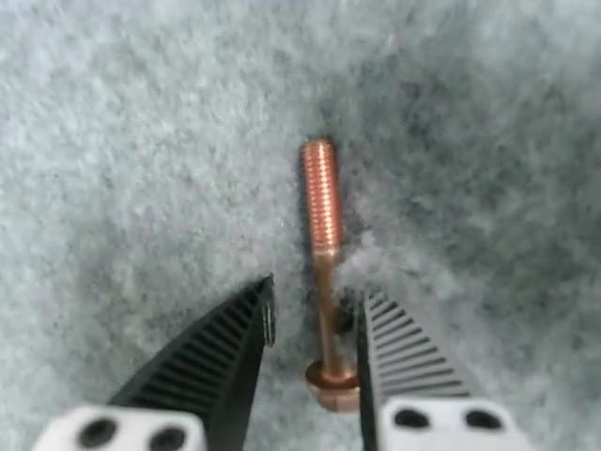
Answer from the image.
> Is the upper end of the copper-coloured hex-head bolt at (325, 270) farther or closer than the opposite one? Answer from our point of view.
closer
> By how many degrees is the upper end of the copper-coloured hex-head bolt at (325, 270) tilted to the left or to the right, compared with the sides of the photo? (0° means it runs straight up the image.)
to the left by 2°
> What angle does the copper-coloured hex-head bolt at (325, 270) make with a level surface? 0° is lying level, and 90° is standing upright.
5°
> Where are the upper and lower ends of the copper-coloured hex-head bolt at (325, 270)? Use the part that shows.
(321, 139) and (331, 411)
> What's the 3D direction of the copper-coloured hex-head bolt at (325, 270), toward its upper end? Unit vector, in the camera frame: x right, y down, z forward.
(-0.05, -0.98, -0.18)
